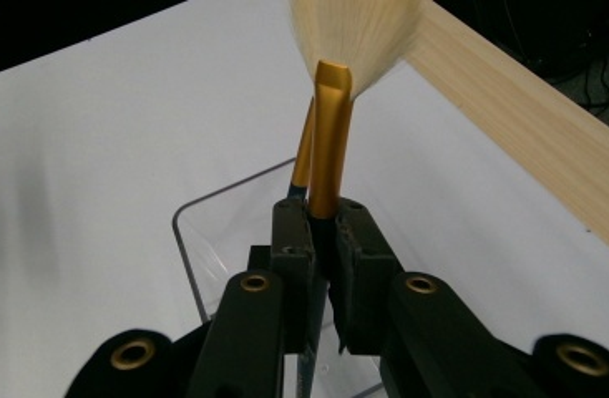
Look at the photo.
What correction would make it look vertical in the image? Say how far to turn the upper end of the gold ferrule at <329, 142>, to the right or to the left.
turn it 7° to the left
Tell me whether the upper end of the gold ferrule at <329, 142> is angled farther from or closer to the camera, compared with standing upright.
farther from the camera
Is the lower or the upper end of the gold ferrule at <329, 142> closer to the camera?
the upper end
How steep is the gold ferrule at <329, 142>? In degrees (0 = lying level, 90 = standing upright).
58°
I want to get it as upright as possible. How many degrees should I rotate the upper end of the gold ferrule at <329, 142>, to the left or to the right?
turn it 8° to the left
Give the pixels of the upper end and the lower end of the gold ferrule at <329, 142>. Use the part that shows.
<339, 61> and <320, 218>
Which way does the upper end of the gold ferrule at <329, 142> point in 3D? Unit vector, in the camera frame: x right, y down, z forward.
(0.08, -0.88, -0.47)
